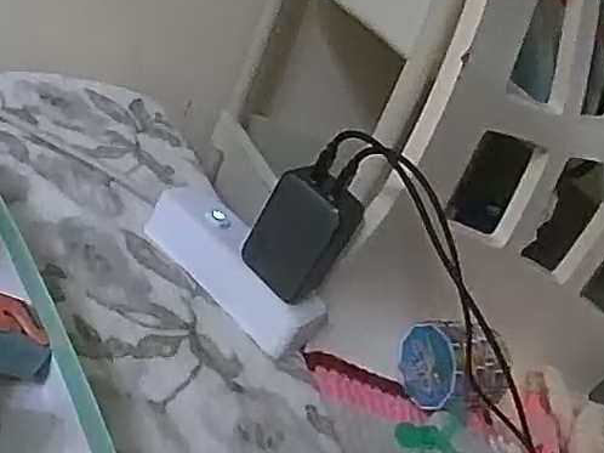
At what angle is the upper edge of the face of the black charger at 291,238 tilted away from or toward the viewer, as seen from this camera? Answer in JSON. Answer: {"direction": "toward", "degrees": 12}
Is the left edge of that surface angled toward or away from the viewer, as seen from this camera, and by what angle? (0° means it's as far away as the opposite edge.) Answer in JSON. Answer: {"direction": "away", "degrees": 28}
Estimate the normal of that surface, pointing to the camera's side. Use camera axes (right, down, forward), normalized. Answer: (-0.45, 0.18, -0.88)
